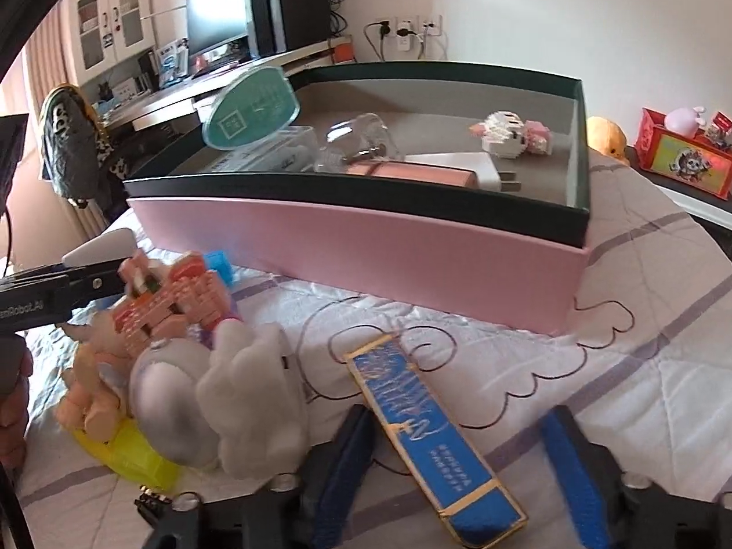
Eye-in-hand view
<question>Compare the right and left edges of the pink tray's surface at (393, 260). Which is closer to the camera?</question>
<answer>the right edge</answer>
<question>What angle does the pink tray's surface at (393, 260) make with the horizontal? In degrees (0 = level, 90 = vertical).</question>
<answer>90 deg</answer>
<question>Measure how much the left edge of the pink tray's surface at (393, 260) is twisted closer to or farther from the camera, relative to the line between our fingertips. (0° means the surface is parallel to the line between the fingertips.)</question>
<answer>farther from the camera by 16 deg</answer>
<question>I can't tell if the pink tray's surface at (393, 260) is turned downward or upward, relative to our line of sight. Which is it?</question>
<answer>downward</answer>
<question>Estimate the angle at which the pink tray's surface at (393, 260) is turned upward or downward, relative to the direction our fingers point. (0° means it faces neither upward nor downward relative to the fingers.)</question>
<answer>downward by 36 deg</answer>
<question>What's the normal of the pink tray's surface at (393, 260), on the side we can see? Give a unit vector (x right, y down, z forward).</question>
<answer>(-0.44, 0.65, -0.62)</answer>
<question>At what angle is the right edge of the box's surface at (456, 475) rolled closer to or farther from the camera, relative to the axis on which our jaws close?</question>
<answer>0 deg</answer>
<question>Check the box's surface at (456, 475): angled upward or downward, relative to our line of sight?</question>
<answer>upward</answer>
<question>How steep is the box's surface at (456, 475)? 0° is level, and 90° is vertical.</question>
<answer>3 deg</answer>
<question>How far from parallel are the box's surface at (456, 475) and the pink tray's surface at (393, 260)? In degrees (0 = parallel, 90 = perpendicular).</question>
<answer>87 deg</answer>
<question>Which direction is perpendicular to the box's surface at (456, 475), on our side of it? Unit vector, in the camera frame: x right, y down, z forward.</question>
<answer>(-0.17, -0.77, -0.62)</answer>
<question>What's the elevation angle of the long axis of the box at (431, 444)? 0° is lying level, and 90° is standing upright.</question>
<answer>4 deg</answer>
